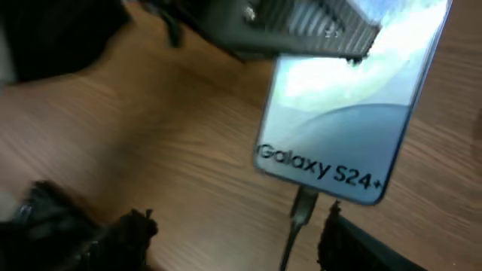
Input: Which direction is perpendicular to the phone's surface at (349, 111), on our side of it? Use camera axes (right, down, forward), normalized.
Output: [-0.30, 0.17, -0.94]
